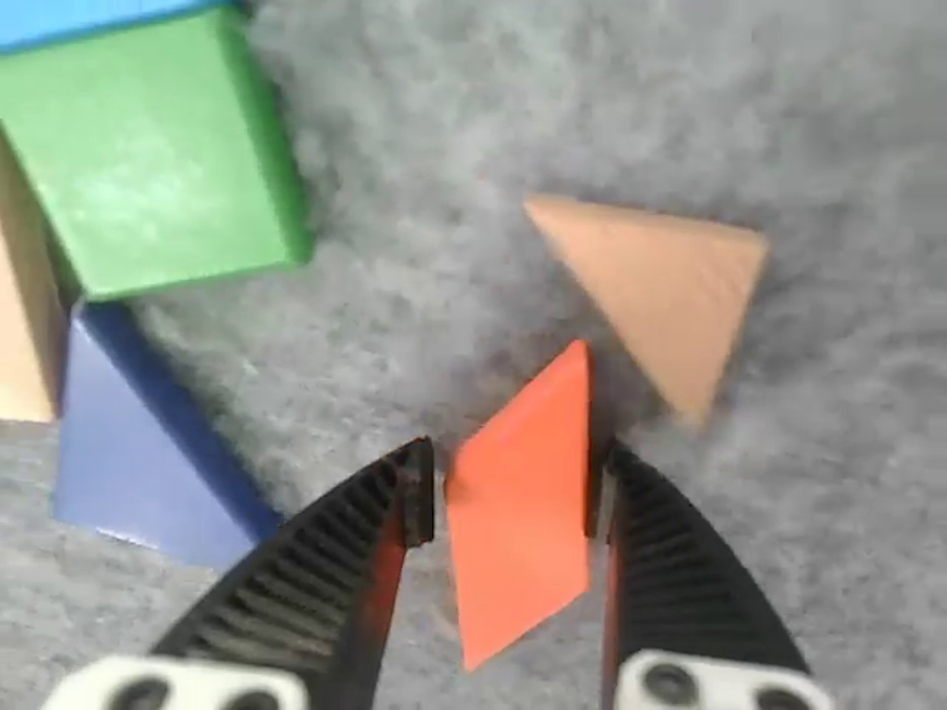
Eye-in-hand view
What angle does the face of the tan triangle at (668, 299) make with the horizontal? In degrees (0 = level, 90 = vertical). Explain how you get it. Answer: Normal (right, down, forward): (-0.08, 0.48, -0.87)
Up: (-0.07, 0.47, -0.88)
Result: 1°
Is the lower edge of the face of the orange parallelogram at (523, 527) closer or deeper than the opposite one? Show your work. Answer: Normal (right, down, forward): (-0.09, 0.45, -0.89)
Result: Deeper
